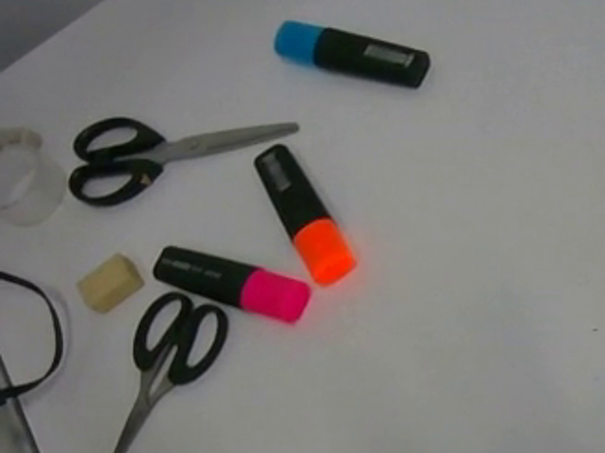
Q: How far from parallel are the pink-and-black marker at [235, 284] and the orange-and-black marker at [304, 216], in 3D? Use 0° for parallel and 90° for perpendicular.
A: 37°.
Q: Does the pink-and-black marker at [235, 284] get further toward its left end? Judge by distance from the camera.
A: Yes.
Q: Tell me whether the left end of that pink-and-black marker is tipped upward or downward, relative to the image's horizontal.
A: Up.
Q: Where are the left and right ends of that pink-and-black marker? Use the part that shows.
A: [156, 260] and [307, 306]
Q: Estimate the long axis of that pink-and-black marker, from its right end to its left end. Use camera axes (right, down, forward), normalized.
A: (-0.76, -0.18, 0.63)
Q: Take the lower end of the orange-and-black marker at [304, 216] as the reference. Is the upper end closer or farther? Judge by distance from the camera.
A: Farther.
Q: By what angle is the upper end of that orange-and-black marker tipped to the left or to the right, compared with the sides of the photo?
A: 30° left.
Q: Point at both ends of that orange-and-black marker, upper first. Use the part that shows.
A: [266, 149] and [340, 278]
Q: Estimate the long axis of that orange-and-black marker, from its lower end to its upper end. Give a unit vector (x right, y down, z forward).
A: (-0.33, -0.65, 0.68)
